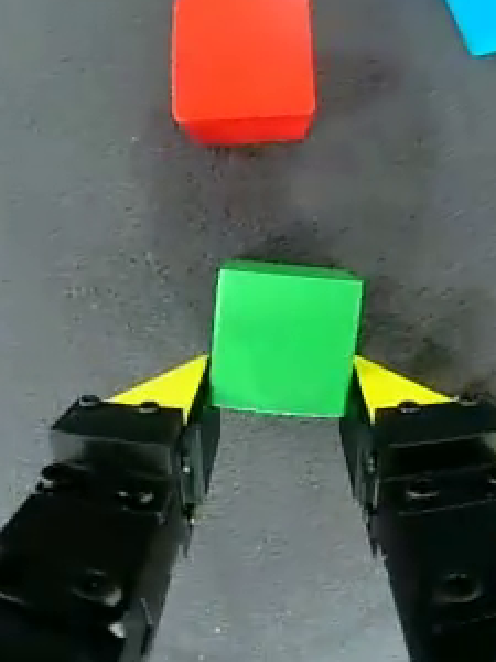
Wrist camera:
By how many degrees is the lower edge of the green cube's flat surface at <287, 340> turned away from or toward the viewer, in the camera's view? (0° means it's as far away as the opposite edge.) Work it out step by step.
Normal (right, down, forward): [-0.11, 0.31, -0.95]
Result: 19° away
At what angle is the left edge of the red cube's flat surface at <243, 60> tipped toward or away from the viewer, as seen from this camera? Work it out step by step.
Normal (right, down, forward): [-0.07, 0.22, -0.97]
Result: 5° away
